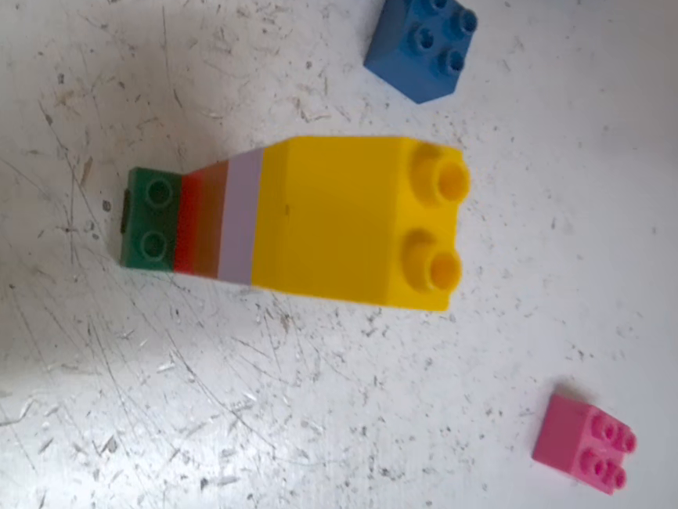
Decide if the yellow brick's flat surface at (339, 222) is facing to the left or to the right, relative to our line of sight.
left
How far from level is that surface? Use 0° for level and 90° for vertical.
61°
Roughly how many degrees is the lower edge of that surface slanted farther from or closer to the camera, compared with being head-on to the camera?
closer by 8°
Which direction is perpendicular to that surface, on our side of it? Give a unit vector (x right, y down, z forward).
x=-0.41, y=-0.08, z=-0.91
